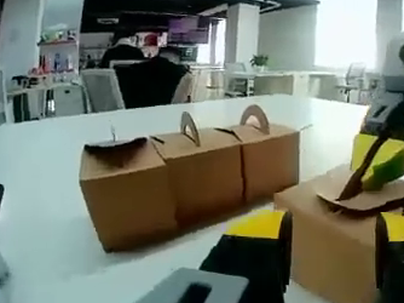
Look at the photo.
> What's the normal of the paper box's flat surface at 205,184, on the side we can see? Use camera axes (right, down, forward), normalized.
(0.41, 0.28, -0.87)
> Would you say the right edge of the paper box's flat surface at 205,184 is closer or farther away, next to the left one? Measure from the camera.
Farther away
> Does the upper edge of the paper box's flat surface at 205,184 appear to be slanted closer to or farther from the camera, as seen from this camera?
Closer
